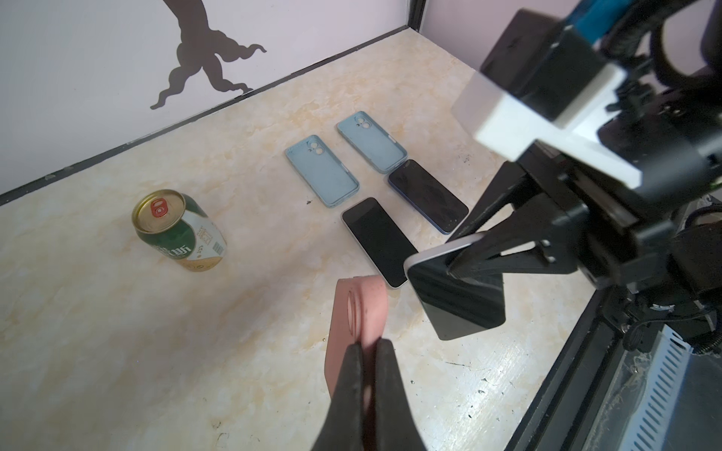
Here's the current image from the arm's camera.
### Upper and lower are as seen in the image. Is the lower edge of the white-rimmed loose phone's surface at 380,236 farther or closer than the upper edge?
Closer

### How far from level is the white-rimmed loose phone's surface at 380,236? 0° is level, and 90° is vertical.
1°

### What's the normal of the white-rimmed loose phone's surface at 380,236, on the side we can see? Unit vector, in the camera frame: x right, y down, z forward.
(0.06, -0.48, -0.87)

